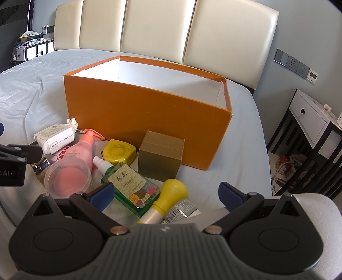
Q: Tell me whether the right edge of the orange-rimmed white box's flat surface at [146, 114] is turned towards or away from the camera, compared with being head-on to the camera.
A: Towards.
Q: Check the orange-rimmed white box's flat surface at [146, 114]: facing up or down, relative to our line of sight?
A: Down.
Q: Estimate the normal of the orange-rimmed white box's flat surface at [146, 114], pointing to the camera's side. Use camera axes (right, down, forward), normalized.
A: (-0.25, 0.61, -0.75)
